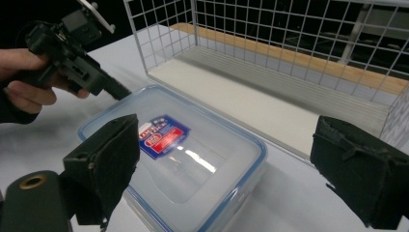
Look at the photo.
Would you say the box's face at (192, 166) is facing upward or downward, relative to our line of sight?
Upward
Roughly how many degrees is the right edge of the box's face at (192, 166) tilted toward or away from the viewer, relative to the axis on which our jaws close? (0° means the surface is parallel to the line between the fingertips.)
Toward the viewer by 4°
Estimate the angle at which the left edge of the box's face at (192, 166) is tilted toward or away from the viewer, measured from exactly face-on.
Away from the viewer by 7°
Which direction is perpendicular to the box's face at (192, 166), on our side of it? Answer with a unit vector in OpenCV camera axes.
(-0.05, -0.73, -0.68)
